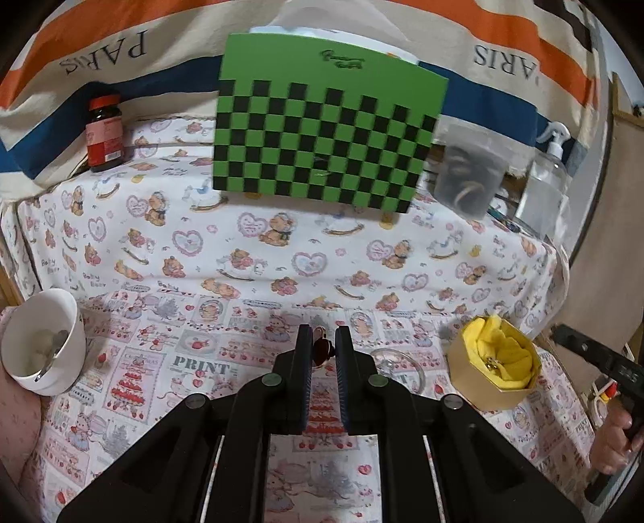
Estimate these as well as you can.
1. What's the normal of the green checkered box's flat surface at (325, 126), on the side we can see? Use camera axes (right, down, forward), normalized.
x=0.08, y=0.60, z=-0.80
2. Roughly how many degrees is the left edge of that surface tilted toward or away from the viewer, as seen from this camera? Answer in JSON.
{"direction": "toward", "degrees": 6}
